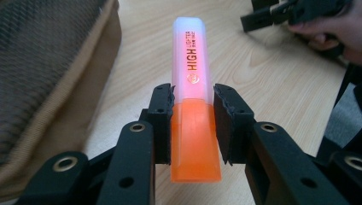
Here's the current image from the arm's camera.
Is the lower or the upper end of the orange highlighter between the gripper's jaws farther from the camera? the upper end
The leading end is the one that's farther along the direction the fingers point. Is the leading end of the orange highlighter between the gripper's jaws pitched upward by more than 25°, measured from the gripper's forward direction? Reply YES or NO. YES
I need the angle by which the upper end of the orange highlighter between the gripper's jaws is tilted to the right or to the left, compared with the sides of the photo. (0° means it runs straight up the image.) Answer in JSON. {"direction": "left", "degrees": 4}
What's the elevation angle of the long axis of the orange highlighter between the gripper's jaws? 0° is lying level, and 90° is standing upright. 10°
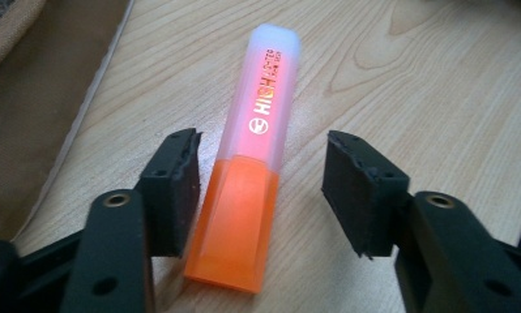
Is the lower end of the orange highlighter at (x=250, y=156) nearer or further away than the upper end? nearer
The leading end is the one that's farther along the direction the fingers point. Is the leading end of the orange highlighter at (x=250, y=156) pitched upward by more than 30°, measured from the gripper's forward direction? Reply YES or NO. YES
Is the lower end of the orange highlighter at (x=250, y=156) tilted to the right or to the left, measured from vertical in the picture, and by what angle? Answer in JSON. {"direction": "left", "degrees": 12}
